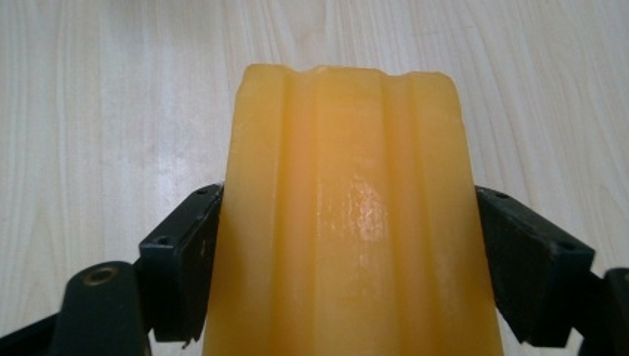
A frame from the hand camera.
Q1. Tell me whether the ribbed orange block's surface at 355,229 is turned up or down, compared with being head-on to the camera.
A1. up

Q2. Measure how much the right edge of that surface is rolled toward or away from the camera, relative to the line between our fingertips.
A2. 0°

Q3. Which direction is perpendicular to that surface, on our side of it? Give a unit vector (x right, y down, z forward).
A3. [0.01, -0.31, -0.95]

